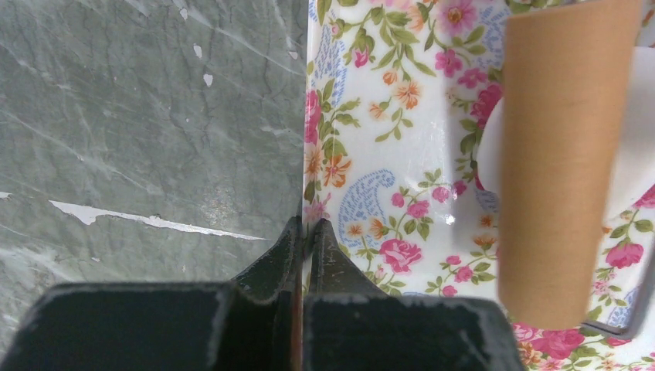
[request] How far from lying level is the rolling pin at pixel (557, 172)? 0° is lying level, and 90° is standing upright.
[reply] 1°
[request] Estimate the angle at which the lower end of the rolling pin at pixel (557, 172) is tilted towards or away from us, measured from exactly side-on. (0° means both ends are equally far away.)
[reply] 26° away from us
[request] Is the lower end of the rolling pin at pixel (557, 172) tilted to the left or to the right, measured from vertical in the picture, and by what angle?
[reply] 6° to the left
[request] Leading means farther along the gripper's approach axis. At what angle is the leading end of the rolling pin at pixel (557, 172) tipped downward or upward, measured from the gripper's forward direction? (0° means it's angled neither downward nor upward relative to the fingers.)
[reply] 62° upward
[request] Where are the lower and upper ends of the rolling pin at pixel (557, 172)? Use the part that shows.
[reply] (540, 327) and (574, 3)
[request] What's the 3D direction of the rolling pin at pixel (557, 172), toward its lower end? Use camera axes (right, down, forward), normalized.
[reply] [0.17, 0.91, 0.38]
